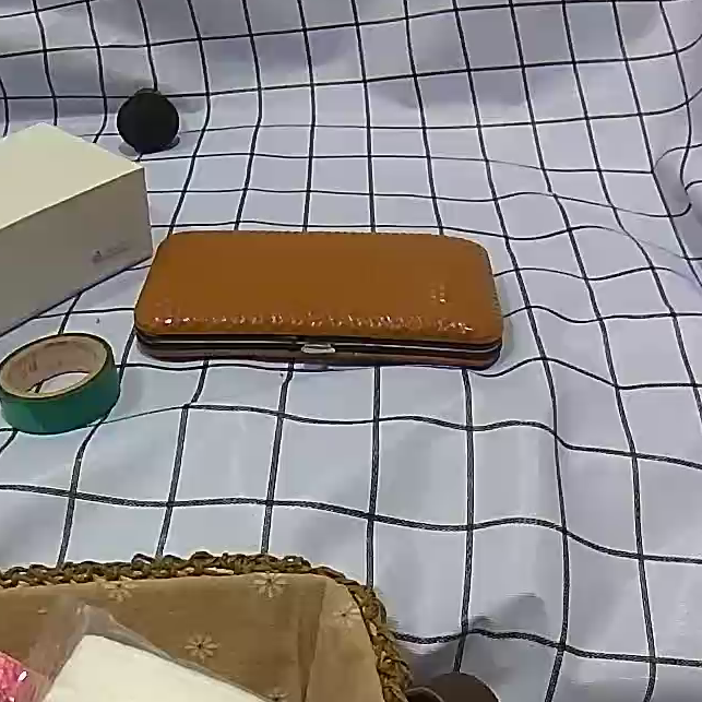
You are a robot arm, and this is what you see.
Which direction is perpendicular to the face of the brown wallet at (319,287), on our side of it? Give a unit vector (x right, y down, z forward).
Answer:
x=0.02, y=-0.76, z=-0.65
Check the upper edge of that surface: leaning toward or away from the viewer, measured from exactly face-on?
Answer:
away
